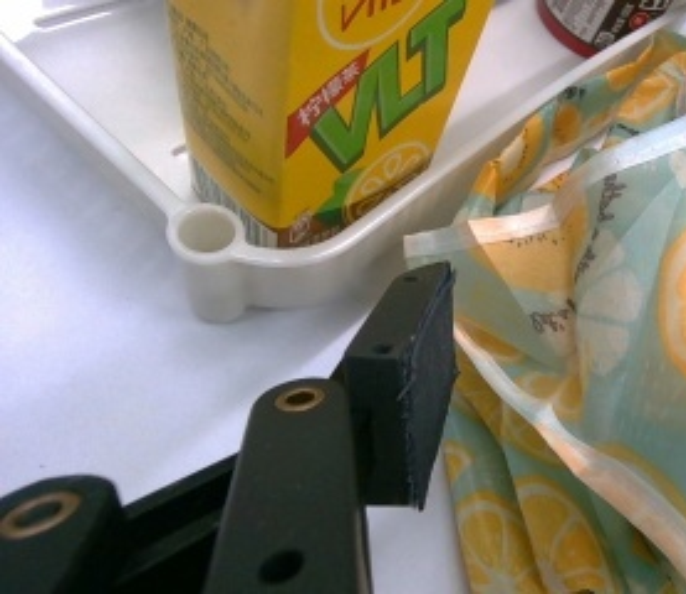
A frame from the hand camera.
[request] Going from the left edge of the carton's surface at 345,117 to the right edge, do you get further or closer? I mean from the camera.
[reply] further
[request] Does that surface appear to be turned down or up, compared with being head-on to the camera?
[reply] down
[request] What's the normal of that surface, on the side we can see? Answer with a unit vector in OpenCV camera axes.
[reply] (0.64, 0.70, -0.30)
